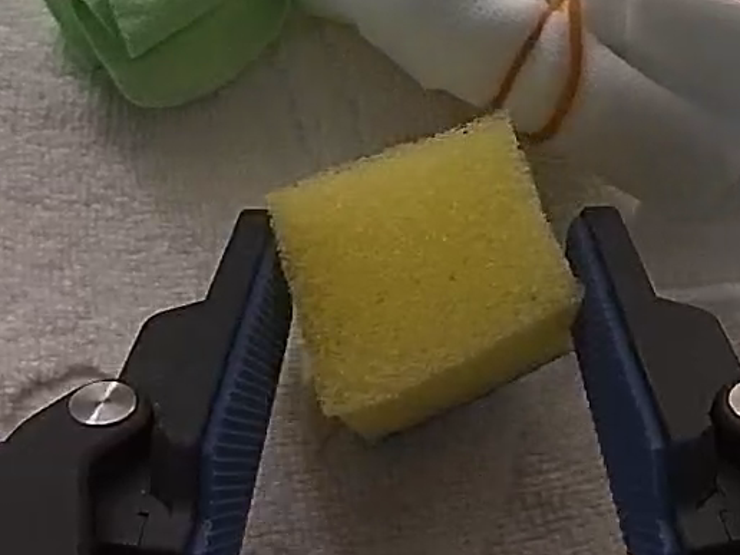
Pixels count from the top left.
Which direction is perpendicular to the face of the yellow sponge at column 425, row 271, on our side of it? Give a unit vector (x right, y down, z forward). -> (0.03, -0.20, -0.98)
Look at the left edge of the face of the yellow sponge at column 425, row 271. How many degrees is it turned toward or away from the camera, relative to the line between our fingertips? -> toward by 4 deg
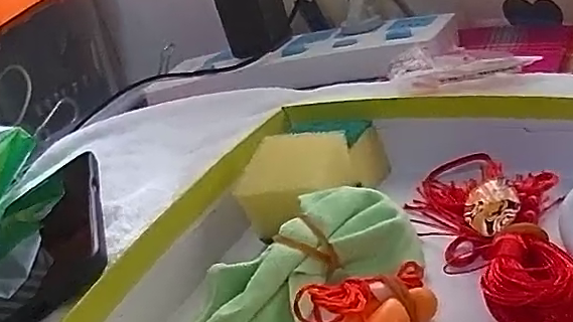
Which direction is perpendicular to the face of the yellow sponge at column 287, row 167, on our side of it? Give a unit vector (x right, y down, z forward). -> (-0.39, -0.67, -0.63)
